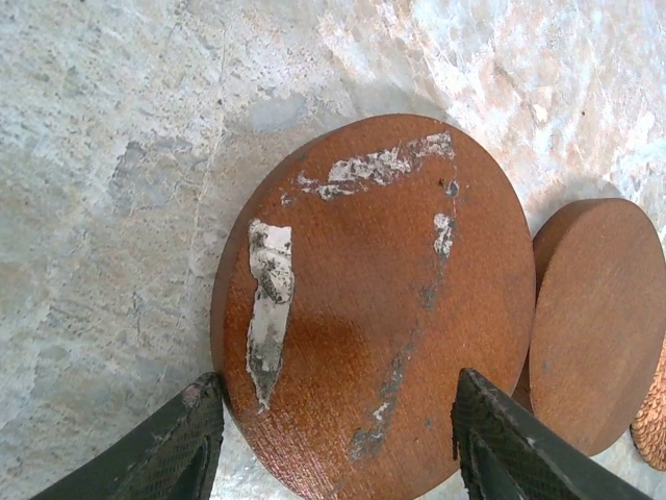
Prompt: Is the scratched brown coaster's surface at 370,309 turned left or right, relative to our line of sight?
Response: right

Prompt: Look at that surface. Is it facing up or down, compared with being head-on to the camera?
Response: down

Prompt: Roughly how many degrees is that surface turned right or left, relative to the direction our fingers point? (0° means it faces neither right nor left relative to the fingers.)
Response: 33° right

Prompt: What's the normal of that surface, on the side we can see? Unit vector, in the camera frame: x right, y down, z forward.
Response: [0.51, 0.07, -0.86]

